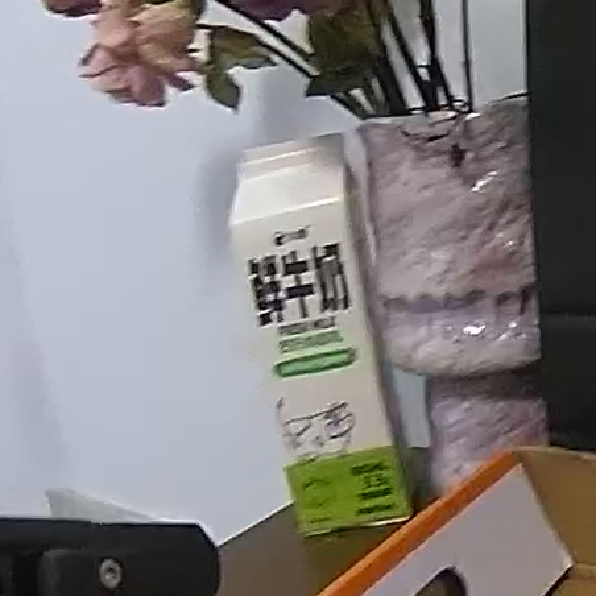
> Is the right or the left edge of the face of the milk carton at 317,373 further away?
The left edge
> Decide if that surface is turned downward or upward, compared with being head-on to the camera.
Downward
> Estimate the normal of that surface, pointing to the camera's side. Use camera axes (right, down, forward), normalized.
(-0.21, 0.18, -0.96)
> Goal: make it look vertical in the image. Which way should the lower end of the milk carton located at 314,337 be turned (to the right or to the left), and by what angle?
Turn it 12 deg to the left
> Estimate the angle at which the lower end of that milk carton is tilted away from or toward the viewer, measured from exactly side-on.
9 deg away from the viewer
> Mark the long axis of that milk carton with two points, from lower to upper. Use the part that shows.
362,529 and 279,143
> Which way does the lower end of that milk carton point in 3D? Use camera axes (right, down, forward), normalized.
(0.22, 0.97, 0.12)
